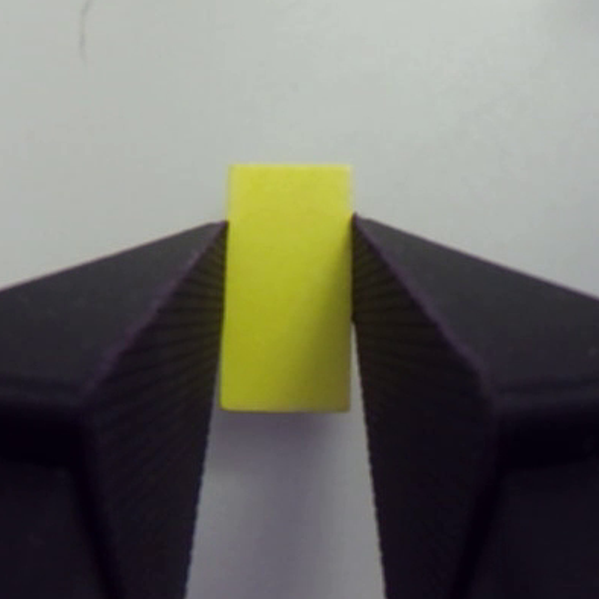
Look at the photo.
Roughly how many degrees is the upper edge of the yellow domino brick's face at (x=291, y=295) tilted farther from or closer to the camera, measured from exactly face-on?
closer by 3 deg
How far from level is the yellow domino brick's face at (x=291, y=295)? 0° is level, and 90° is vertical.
8 deg
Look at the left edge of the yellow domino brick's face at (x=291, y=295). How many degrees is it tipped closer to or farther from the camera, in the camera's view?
closer by 1 deg
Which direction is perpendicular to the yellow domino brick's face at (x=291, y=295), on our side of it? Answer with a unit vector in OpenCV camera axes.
x=0.04, y=0.06, z=-1.00
